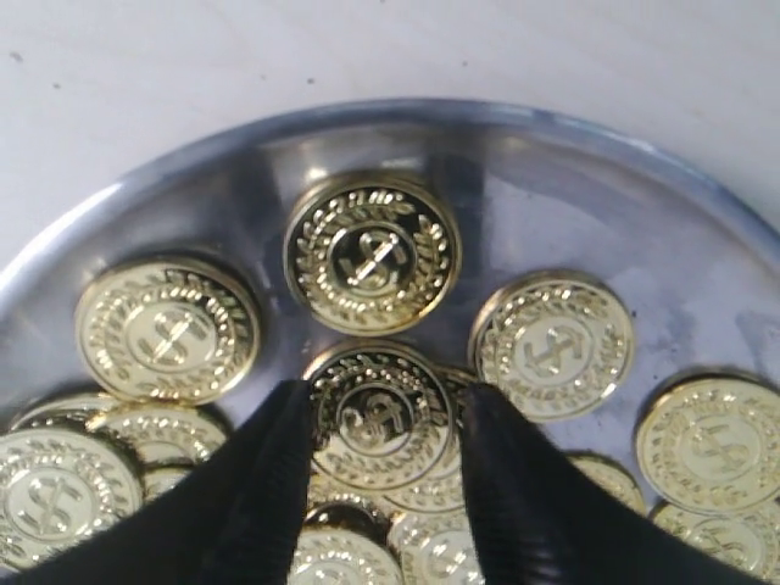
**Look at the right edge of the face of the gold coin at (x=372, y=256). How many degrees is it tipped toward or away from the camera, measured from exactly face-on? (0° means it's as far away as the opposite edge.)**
away from the camera by 2 degrees

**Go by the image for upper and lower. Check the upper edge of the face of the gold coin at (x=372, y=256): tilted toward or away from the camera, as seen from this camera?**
toward the camera

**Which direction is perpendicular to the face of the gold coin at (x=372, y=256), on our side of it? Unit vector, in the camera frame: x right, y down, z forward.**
[0.06, 0.41, -0.91]

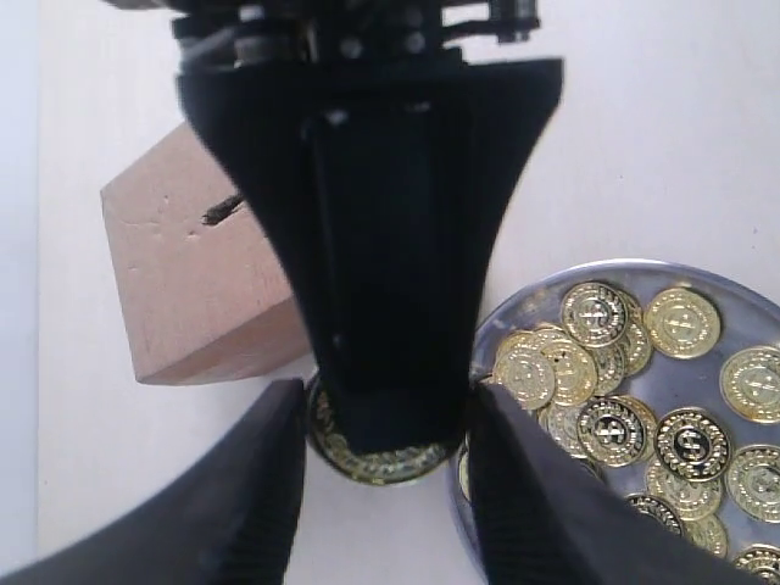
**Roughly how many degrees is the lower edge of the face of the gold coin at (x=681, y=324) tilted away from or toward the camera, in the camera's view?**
away from the camera by 5 degrees

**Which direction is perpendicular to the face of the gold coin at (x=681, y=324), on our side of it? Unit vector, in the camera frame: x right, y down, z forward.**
[-0.52, 0.04, -0.85]

